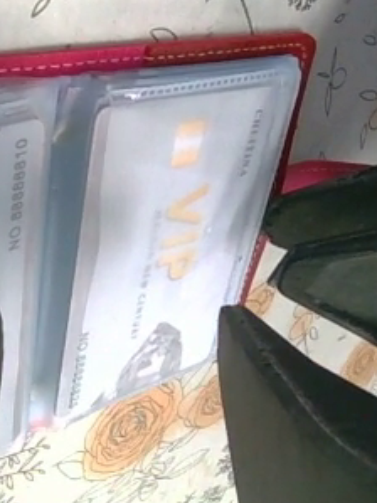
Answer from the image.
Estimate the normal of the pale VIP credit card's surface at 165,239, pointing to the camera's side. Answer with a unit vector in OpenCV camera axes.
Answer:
x=0.69, y=0.47, z=-0.55
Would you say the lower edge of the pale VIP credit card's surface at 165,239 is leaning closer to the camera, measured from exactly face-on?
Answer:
no
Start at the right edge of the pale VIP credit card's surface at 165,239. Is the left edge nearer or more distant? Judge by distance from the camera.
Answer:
nearer
